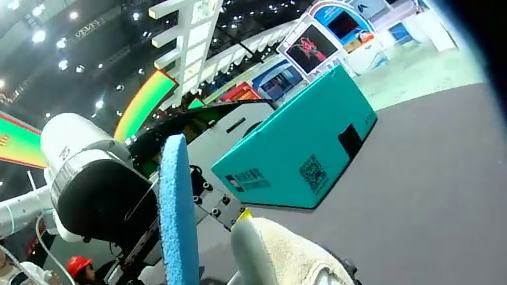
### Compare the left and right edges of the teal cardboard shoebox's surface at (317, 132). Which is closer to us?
left

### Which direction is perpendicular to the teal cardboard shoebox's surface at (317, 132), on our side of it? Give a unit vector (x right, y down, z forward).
(0.38, -0.25, -0.89)

